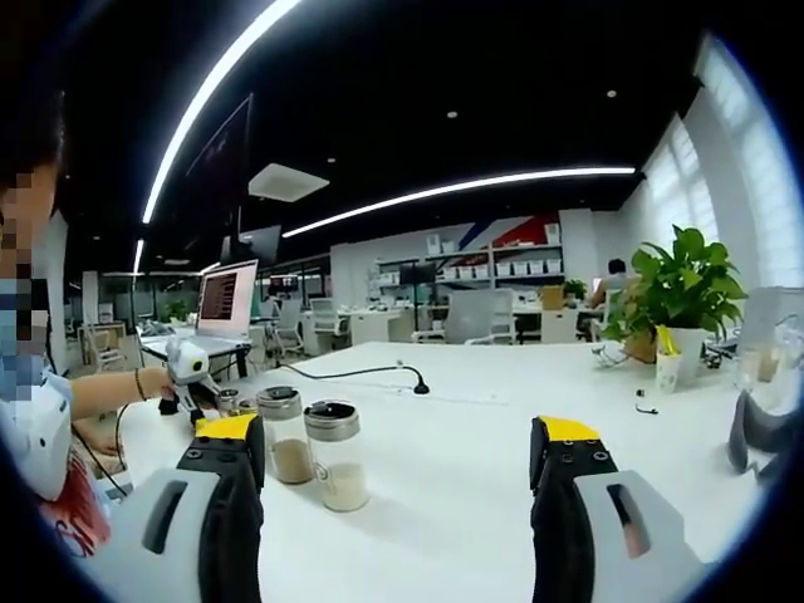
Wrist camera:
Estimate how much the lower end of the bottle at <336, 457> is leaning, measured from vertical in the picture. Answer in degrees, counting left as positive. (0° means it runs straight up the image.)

-10

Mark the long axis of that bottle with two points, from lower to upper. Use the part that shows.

<347, 511> and <327, 401>

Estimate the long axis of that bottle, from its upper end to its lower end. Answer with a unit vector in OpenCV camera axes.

(0.05, 1.00, 0.00)

